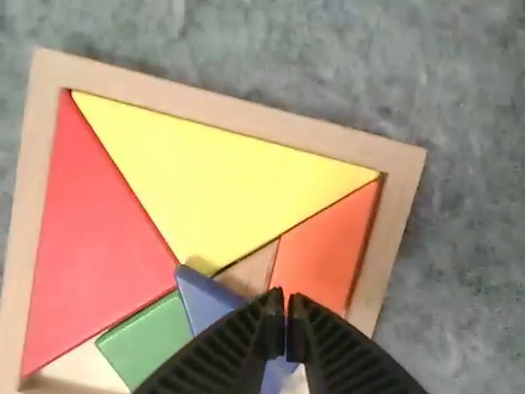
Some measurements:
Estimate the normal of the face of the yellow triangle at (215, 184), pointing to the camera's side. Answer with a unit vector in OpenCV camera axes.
[-0.13, 0.09, -0.99]
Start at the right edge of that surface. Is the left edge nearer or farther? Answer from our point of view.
farther
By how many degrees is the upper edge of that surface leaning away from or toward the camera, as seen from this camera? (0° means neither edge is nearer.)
toward by 4 degrees
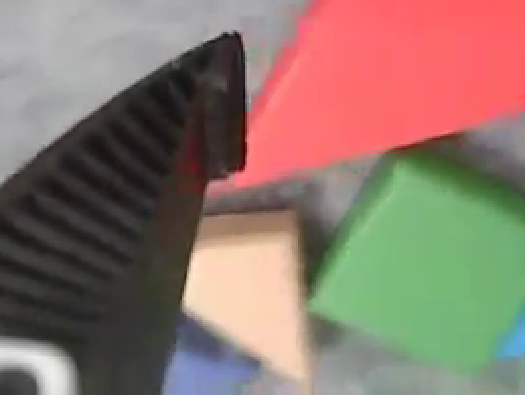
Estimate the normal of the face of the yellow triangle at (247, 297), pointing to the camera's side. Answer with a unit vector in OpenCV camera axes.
[-0.07, 0.58, -0.81]
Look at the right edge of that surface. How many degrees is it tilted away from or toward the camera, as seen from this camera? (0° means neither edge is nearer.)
toward by 6 degrees
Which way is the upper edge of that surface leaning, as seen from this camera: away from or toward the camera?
toward
